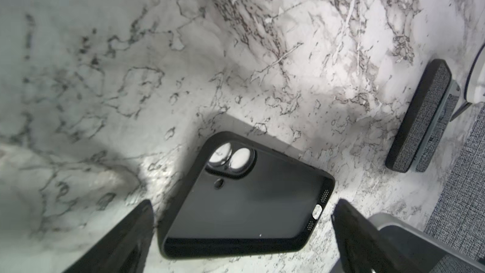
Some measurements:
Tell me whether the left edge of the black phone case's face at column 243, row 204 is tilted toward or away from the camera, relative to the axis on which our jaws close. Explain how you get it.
Normal (right, down, forward): (0.52, 0.41, -0.75)
Line between the fingertips: (1.00, -0.01, 0.02)
Result: toward the camera
